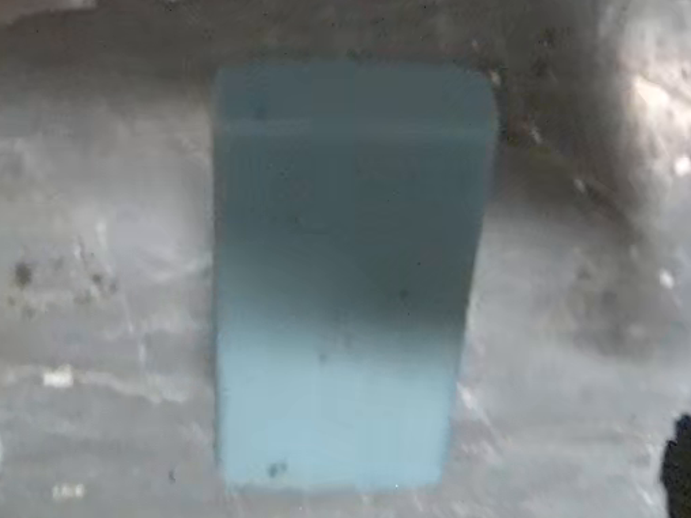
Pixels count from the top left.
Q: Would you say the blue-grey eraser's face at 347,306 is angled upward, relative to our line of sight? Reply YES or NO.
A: NO
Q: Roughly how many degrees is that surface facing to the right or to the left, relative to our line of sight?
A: 1 deg to the right.
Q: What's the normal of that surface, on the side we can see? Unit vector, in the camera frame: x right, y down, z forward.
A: (0.01, 0.70, -0.71)
